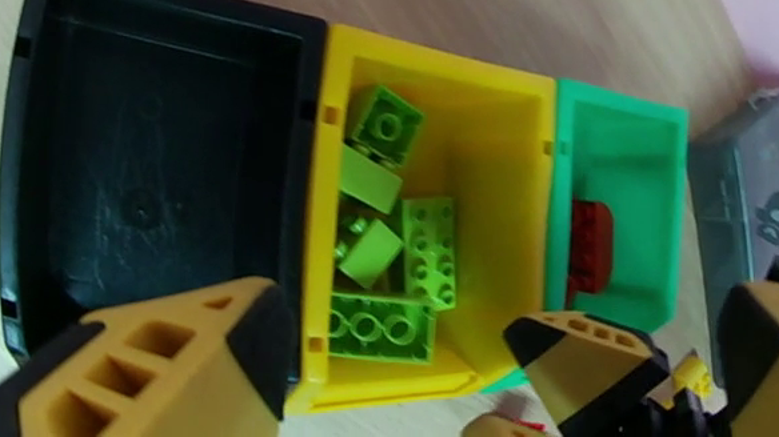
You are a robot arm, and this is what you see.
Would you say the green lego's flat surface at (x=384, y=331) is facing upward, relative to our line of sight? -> No
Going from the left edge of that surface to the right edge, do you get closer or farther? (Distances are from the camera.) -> Farther
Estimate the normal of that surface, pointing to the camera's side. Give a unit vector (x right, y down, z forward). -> [0.34, 0.12, -0.93]
